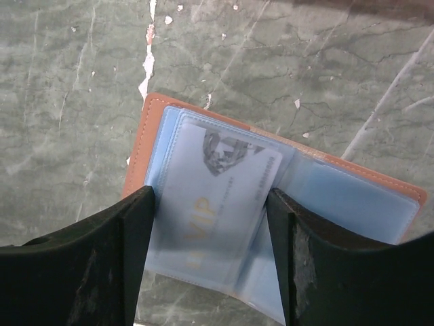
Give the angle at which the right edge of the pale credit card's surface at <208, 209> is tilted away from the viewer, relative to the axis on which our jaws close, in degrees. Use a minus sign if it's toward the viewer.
-2
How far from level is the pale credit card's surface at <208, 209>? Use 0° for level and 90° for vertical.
5°
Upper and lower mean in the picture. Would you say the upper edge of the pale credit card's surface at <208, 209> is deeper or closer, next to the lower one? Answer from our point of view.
closer
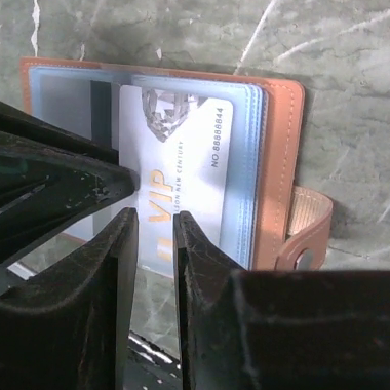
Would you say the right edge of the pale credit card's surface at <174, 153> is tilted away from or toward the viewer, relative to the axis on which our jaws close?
toward
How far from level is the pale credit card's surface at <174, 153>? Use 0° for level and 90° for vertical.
1°
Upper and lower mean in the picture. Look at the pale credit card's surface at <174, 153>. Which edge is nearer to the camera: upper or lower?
upper
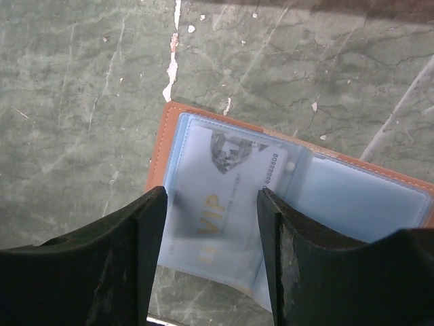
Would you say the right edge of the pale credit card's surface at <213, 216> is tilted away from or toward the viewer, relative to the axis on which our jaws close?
toward
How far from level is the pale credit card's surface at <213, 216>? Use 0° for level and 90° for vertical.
0°
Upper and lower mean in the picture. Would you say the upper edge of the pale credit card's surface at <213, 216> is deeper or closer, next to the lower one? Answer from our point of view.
closer
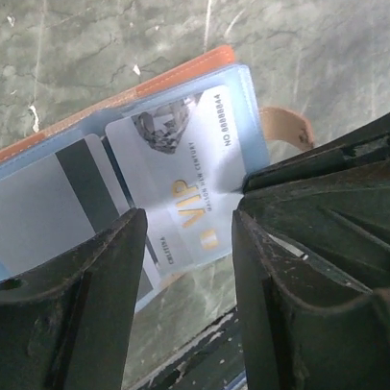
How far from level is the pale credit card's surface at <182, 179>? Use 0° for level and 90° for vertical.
24°
